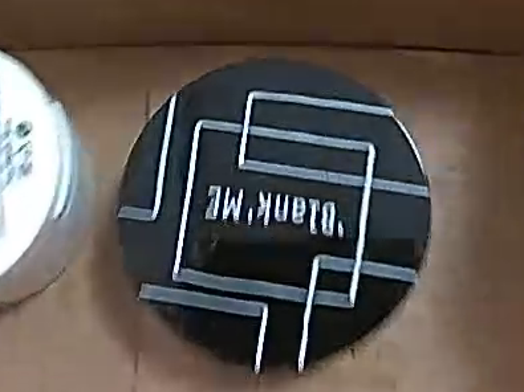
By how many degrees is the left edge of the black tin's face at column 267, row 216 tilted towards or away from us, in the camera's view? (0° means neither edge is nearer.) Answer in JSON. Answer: {"direction": "away", "degrees": 3}
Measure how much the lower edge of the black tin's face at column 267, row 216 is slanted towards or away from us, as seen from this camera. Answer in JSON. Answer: {"direction": "towards", "degrees": 5}
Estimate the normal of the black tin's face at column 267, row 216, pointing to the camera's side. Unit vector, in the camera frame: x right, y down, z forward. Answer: (-0.06, -0.11, -0.99)
